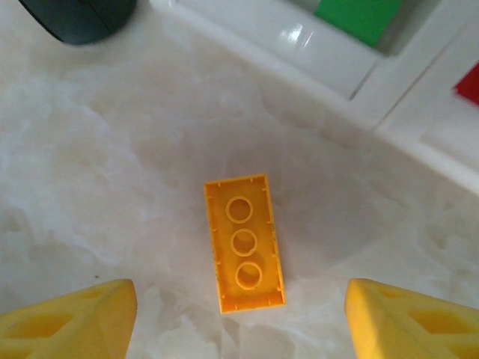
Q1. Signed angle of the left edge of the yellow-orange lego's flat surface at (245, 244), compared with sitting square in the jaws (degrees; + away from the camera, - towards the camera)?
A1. 5

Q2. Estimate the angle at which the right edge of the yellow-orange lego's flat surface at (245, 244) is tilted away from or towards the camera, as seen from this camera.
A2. 4 degrees towards the camera

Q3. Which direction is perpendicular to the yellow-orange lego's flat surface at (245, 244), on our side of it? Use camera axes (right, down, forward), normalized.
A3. x=-0.08, y=-0.08, z=-0.99

